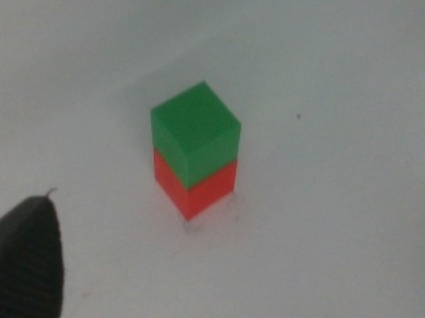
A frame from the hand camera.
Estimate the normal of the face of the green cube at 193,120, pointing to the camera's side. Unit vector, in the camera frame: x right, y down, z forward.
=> x=-0.05, y=-0.44, z=-0.90
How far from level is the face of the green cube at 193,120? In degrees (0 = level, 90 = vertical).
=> 6 degrees
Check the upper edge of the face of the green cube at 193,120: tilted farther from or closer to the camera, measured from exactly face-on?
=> Farther from the camera
